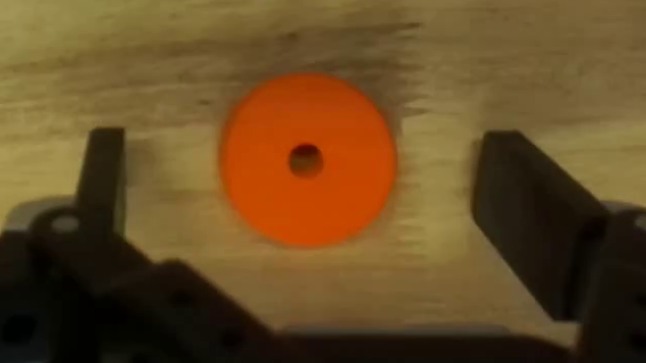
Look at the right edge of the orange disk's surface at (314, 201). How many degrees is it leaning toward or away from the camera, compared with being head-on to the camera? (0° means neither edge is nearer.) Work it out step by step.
Normal (right, down, forward): (0.14, 0.23, -0.96)
Result: 8 degrees away from the camera.
